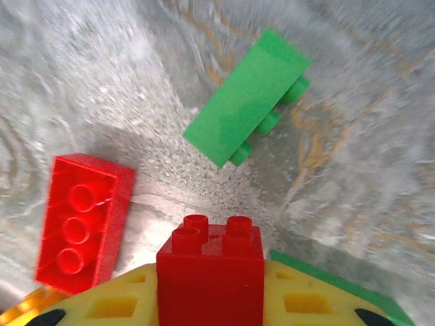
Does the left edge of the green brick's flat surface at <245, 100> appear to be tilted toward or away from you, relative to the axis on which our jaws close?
away
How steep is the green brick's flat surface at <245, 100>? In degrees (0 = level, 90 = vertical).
1°
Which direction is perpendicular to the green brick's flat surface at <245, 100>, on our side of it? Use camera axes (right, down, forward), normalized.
x=-0.13, y=0.10, z=-0.99
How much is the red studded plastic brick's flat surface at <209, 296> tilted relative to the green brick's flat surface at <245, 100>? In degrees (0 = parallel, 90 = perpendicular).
6°
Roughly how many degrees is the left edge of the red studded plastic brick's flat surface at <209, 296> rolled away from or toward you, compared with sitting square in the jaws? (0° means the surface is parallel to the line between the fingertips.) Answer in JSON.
{"direction": "away", "degrees": 8}
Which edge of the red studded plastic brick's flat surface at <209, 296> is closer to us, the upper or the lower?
the upper edge
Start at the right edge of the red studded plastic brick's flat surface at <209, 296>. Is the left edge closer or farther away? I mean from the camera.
farther away
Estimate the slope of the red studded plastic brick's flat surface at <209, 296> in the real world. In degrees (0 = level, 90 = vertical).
5°
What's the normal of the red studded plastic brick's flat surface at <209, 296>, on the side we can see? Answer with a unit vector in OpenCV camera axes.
x=-0.09, y=0.19, z=-0.98
